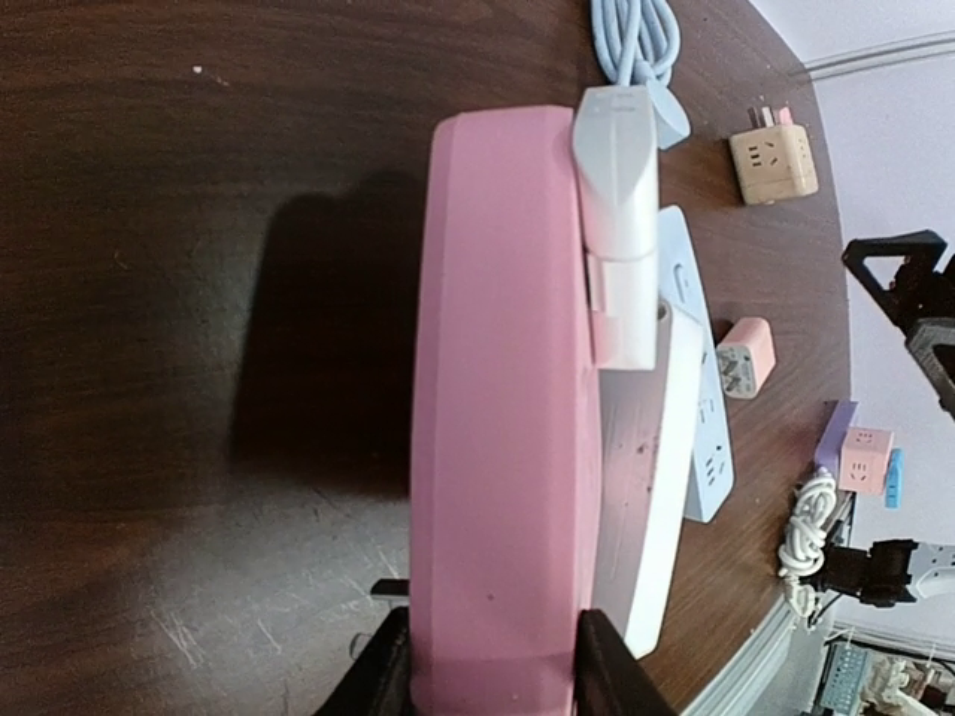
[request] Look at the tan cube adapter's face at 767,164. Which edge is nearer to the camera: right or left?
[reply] the right edge
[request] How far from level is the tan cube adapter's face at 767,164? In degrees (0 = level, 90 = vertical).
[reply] 89 degrees
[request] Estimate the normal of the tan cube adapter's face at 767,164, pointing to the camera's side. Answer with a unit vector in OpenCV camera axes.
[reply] x=-0.73, y=0.32, z=-0.60
